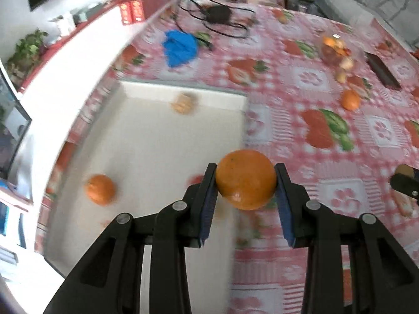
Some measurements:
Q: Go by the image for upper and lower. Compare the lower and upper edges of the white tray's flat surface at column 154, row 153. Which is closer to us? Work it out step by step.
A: Normal (right, down, forward): x=-0.05, y=-0.48, z=-0.88
Result: Lower.
